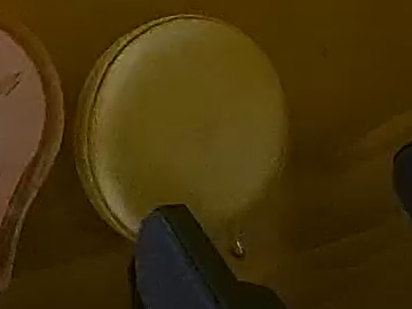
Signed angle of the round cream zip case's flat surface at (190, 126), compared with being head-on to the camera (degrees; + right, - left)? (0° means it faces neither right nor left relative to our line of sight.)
28
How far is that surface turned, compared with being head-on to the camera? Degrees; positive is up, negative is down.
-3
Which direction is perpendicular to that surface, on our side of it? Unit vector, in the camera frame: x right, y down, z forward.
[0.49, 0.08, -0.87]
